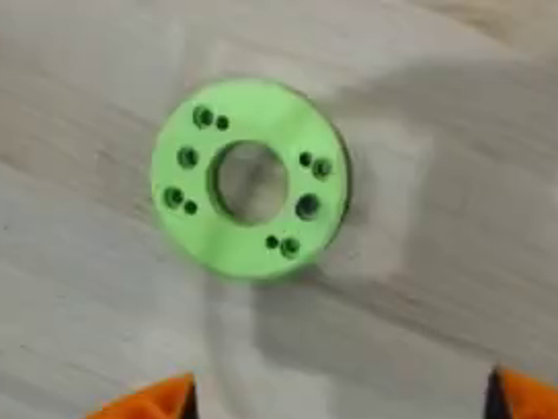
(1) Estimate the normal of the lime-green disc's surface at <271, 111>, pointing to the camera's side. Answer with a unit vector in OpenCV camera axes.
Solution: (-0.10, 0.06, -0.99)
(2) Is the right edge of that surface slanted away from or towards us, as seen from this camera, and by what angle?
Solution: towards by 6°
